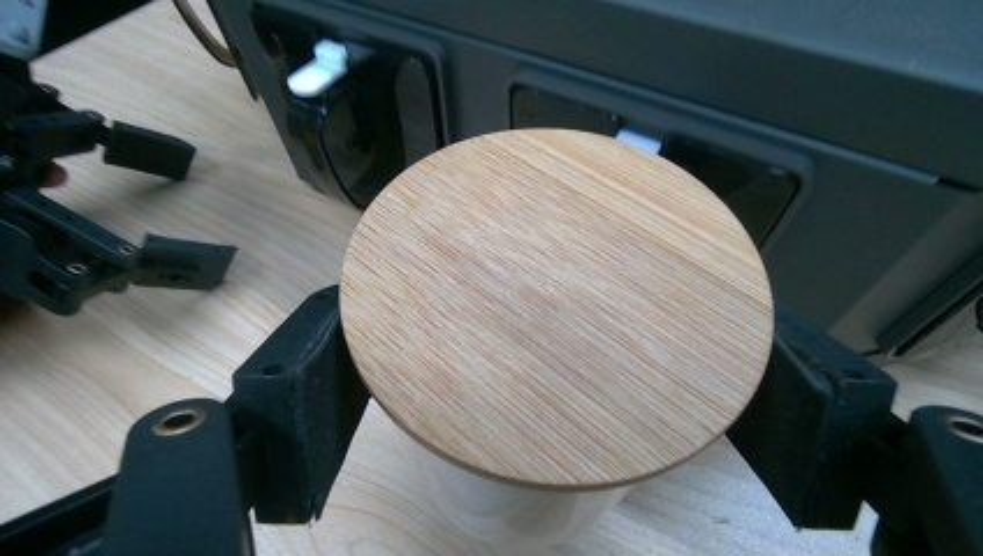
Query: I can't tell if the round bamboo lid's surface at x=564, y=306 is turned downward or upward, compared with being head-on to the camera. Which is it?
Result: Up
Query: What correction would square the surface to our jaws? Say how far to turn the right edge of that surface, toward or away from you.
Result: Turn it away from me by 1 degree
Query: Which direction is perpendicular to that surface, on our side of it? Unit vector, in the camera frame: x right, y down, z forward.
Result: x=0.00, y=-0.53, z=-0.85
